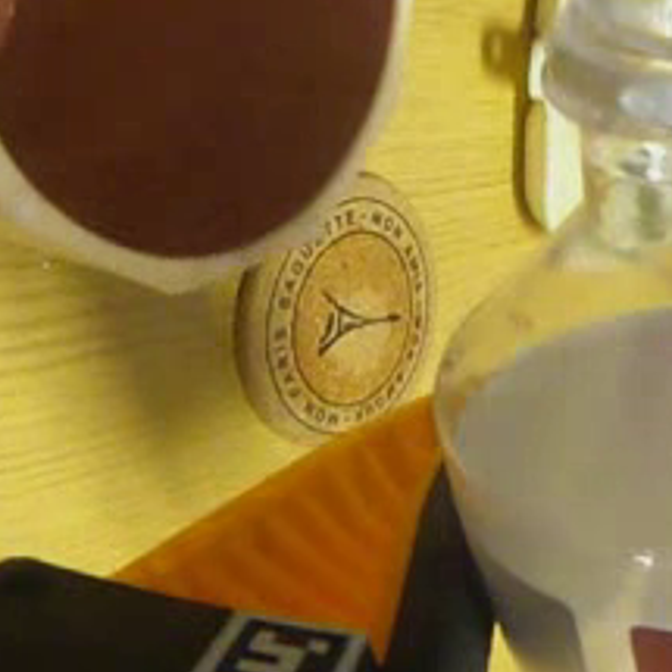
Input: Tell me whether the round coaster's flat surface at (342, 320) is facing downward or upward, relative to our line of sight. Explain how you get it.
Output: Normal (right, down, forward): [0.77, 0.15, -0.62]
Result: down
